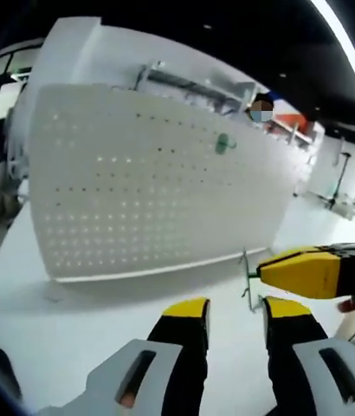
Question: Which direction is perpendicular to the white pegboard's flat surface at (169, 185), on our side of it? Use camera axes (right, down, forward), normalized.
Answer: x=0.38, y=0.42, z=-0.83

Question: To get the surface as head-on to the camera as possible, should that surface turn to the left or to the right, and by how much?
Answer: Turn it 21 degrees to the left

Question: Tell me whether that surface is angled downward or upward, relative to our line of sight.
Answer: Downward

